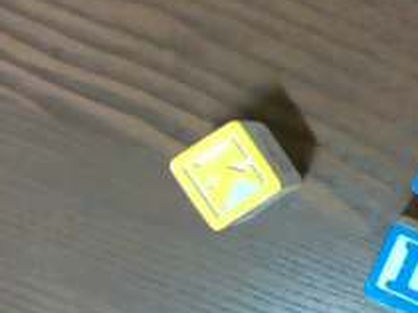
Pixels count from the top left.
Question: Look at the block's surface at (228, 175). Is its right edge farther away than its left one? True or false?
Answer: false

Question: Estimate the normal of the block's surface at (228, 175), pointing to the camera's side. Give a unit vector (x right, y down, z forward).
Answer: (-0.36, 0.02, -0.93)

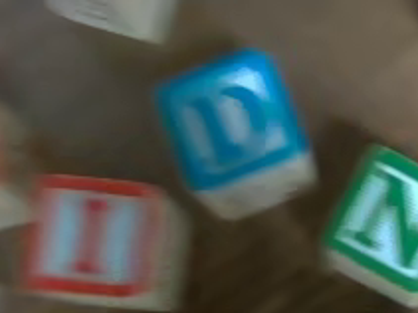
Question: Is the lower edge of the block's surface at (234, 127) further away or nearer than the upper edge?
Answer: nearer

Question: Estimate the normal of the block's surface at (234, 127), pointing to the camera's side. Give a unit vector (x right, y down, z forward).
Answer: (-0.24, -0.34, -0.91)

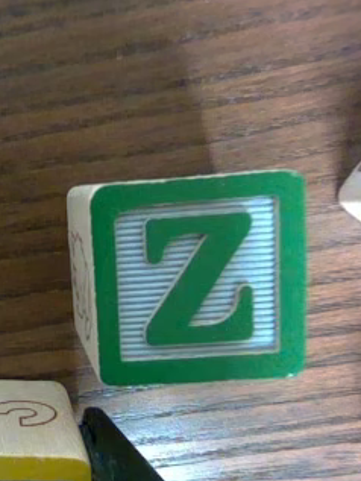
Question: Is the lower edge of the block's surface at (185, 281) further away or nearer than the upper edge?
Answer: further away

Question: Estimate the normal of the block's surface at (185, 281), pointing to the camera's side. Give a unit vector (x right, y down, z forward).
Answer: (0.30, 0.09, -0.95)

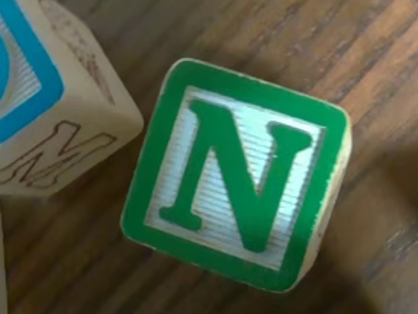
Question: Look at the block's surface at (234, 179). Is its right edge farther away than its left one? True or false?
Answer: false

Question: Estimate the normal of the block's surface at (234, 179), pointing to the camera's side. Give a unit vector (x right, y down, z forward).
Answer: (-0.28, -0.12, -0.95)

